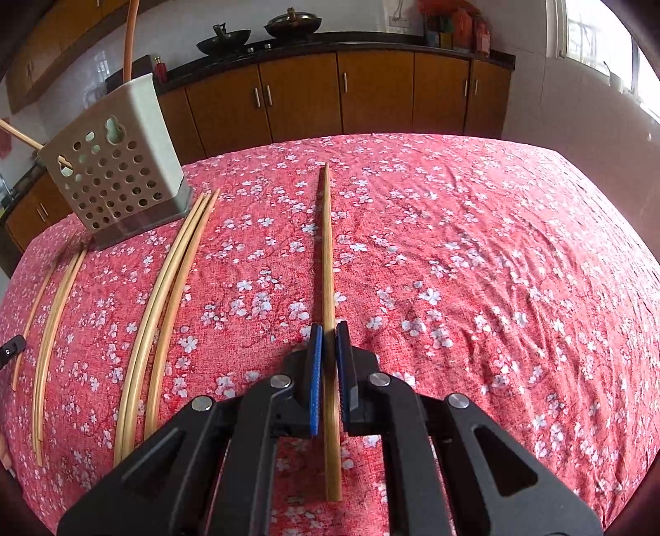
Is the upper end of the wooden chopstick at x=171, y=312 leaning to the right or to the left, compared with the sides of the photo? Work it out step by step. Ends: upper x=218, y=189; lower x=149, y=440
Result: to the right
